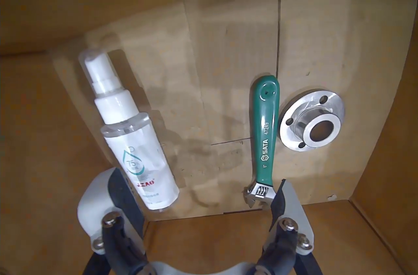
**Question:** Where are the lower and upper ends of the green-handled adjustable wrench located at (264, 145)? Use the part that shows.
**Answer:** (260, 208) and (267, 75)

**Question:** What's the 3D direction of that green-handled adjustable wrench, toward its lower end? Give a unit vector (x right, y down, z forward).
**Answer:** [0.16, 0.90, 0.40]

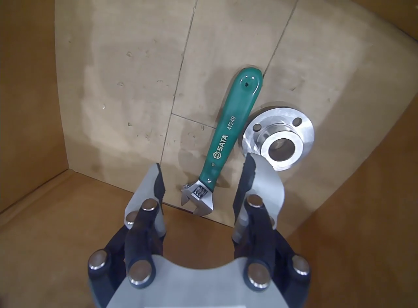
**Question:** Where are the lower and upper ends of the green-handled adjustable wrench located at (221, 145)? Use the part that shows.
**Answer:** (191, 212) and (255, 67)

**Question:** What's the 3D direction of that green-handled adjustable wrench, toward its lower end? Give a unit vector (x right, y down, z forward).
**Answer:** [-0.35, 0.85, 0.40]

